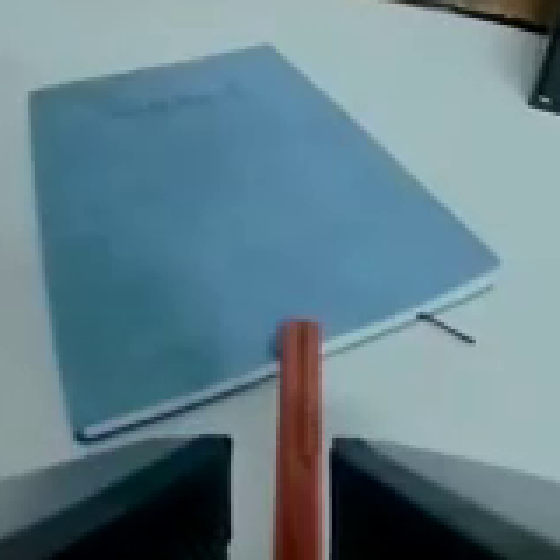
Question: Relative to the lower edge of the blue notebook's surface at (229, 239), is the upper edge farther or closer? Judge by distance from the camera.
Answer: farther

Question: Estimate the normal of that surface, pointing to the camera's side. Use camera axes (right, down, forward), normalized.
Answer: x=-0.01, y=-0.66, z=-0.75

